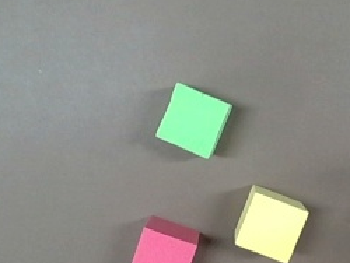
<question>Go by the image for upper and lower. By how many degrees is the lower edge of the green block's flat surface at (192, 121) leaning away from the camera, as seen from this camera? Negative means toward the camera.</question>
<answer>1</answer>
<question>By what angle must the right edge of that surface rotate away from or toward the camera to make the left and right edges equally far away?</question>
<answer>turn it away from the camera by 4 degrees</answer>
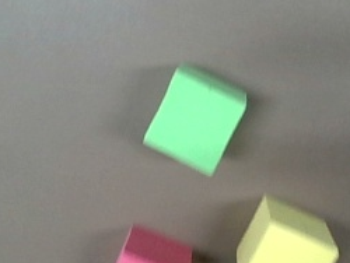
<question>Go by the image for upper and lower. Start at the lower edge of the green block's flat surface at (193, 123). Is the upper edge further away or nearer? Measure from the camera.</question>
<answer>nearer</answer>
